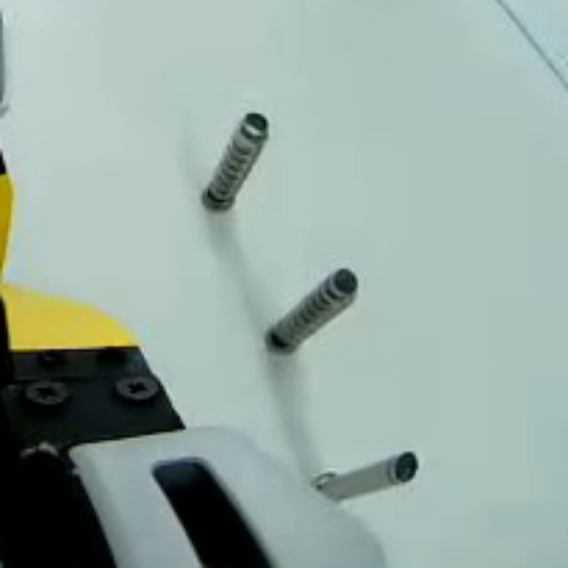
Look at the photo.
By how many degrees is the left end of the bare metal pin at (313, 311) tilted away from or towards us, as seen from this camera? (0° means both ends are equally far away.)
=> away from us by 55°
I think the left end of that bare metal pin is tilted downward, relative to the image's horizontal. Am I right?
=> yes
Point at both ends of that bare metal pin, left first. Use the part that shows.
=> (270, 345) and (355, 276)
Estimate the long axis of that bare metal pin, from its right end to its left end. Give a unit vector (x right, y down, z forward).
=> [-0.42, 0.40, 0.82]
